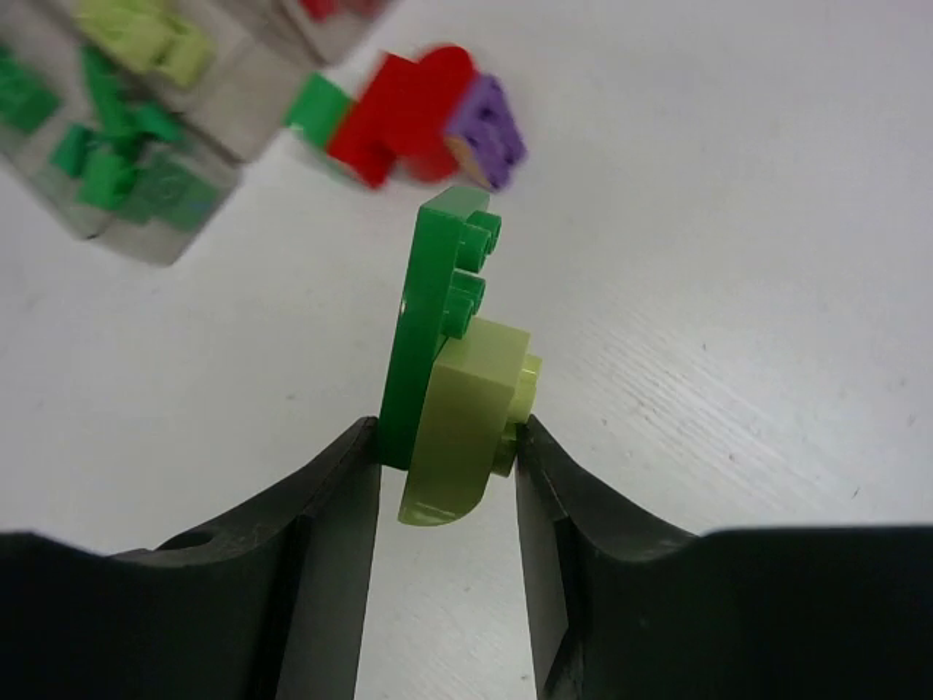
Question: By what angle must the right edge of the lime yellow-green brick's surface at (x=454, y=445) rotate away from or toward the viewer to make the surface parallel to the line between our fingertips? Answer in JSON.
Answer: {"turn": "away", "degrees": 8}

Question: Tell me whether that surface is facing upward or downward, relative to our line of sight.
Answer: Down

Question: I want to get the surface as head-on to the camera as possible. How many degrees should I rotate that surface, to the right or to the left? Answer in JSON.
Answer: {"turn": "right", "degrees": 11}

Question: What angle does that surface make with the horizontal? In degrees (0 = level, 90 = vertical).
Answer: 25°

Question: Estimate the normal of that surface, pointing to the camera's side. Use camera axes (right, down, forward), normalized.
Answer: x=-0.15, y=0.33, z=-0.93

